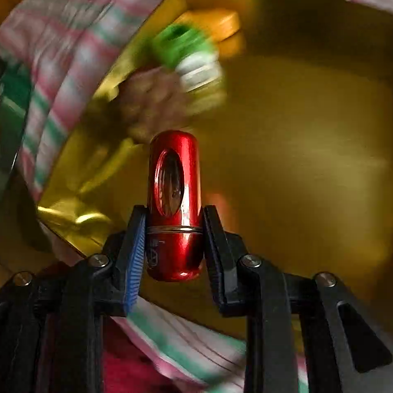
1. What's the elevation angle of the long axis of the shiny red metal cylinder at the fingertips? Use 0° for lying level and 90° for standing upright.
3°
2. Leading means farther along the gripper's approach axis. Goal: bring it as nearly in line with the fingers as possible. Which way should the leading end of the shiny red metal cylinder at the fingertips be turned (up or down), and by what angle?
turn it down by 52°
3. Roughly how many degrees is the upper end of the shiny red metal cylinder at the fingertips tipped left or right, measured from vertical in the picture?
left by 1°
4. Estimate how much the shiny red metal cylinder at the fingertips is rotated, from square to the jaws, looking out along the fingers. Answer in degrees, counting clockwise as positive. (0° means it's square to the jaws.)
-2
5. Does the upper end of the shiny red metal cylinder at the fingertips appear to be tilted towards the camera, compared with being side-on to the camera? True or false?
false
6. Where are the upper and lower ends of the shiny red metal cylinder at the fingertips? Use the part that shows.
column 173, row 130 and column 177, row 281
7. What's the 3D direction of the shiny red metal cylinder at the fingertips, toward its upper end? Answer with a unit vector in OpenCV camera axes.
[-0.05, -0.98, 0.20]
